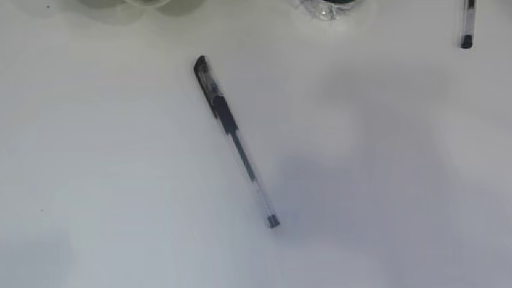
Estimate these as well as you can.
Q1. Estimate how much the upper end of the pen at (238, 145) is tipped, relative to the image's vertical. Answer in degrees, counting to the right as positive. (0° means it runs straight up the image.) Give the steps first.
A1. Ends: upper (196, 59); lower (277, 226)
Result: -26

